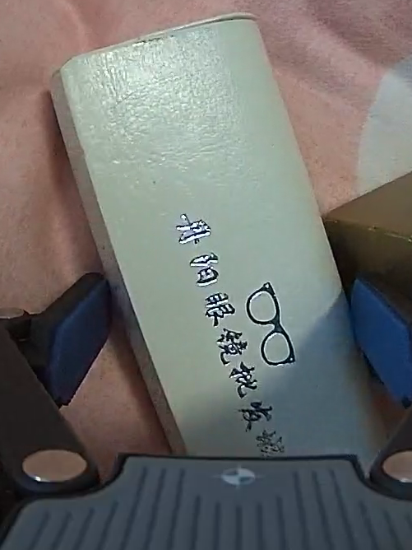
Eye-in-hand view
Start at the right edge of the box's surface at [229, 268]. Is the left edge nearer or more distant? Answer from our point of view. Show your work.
Normal (right, down, forward): x=0.23, y=0.08, z=-0.97
Result: Nearer.
